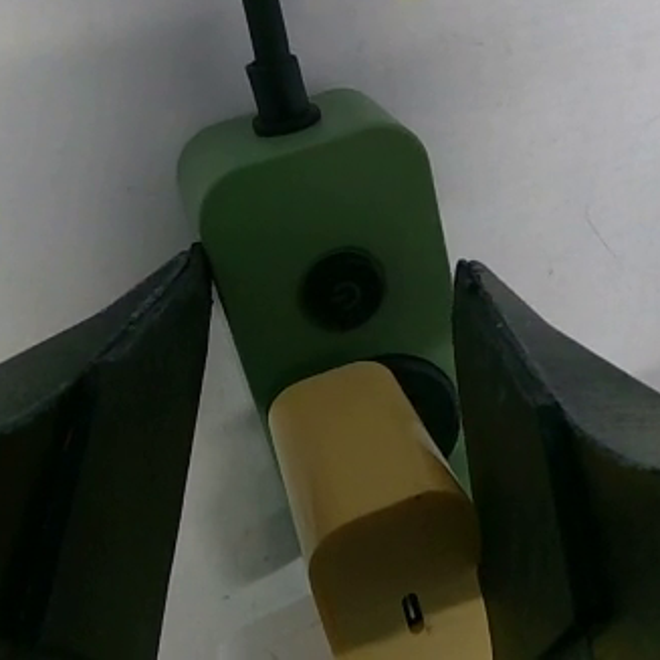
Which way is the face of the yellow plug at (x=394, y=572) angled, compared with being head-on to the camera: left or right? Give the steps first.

Normal (right, down, forward): [0.28, 0.36, -0.89]
Result: right

